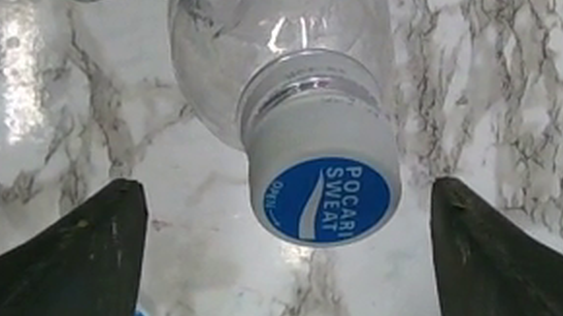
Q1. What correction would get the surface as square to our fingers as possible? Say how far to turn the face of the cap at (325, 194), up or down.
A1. turn it down by 14°

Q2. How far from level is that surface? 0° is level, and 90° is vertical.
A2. 21°

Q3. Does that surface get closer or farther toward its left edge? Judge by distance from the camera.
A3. closer

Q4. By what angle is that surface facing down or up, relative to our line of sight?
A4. down by 43°

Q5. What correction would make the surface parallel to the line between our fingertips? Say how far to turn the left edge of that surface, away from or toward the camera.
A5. turn it away from the camera by 10°

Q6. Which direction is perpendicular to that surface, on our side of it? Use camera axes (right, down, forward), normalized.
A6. x=0.14, y=0.64, z=-0.76

